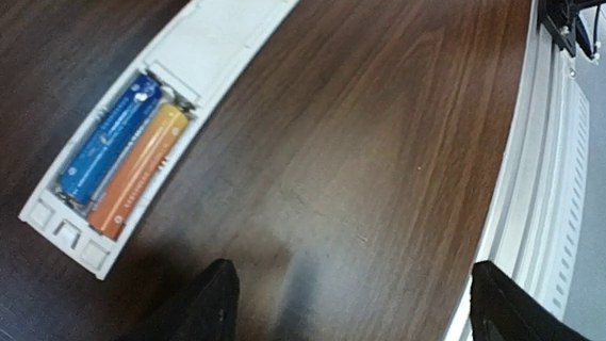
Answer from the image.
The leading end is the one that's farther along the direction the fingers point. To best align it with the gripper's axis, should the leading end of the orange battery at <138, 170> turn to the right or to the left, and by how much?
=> turn it 28° to the left
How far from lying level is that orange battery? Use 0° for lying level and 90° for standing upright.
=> 4°
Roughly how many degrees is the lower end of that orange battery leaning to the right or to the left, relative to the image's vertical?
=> 33° to the left
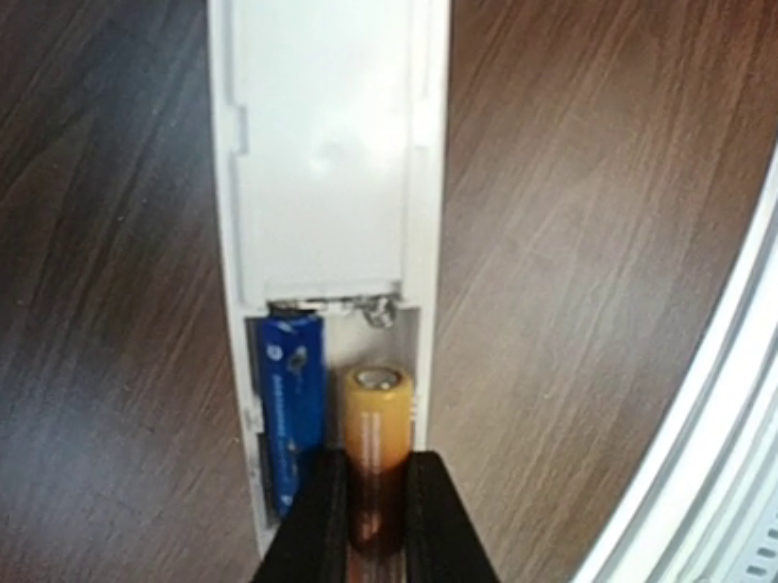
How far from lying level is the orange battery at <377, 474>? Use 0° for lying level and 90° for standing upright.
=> 9°
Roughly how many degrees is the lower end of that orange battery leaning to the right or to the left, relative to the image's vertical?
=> 0°
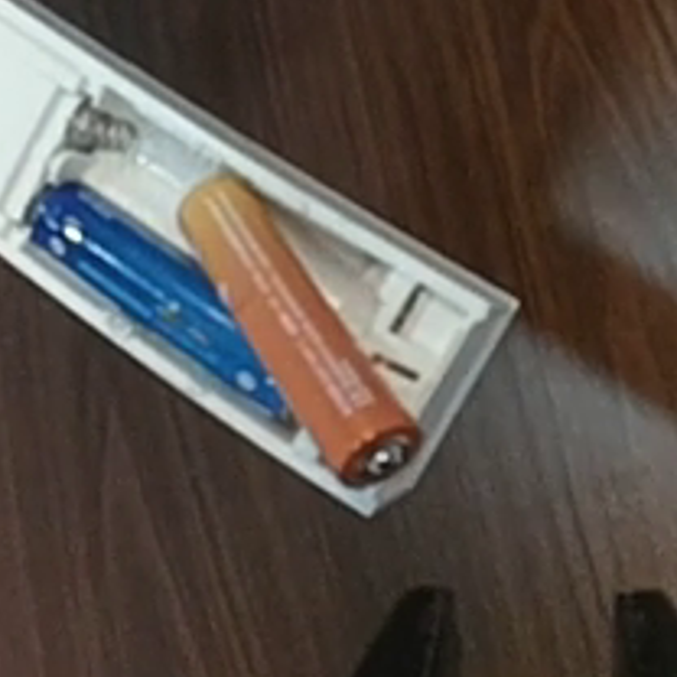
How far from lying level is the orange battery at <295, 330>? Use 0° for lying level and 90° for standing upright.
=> 6°
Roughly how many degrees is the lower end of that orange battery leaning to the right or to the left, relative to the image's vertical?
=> 32° to the right
